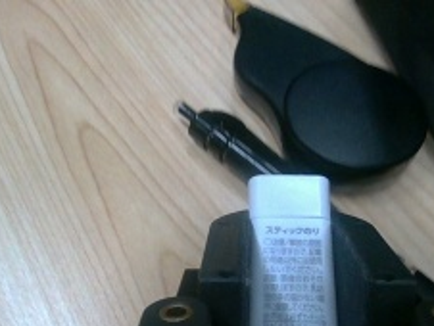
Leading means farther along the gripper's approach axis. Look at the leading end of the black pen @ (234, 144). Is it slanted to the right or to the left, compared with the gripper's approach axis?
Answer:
to the left
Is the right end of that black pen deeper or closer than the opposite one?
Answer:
closer
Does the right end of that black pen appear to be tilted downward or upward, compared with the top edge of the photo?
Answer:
downward
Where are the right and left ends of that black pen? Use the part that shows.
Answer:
(289, 179) and (176, 108)
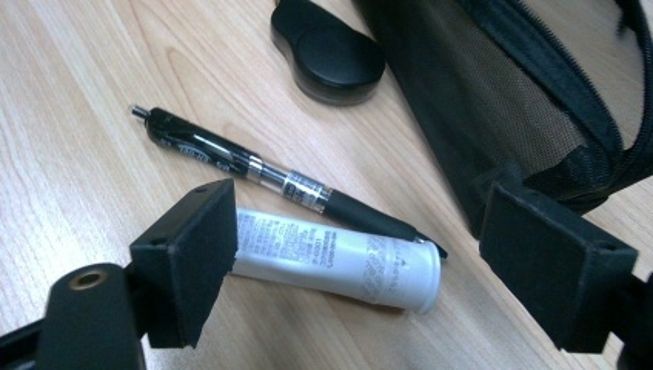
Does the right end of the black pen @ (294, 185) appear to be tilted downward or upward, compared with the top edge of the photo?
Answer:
downward
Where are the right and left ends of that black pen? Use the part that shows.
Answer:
(448, 252) and (128, 112)
